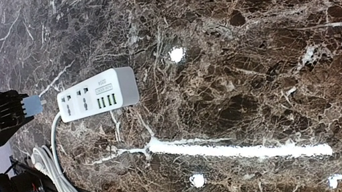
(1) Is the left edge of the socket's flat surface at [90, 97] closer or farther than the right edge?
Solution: Farther
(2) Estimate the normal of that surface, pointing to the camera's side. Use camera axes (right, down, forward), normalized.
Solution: (-0.54, 0.15, -0.83)
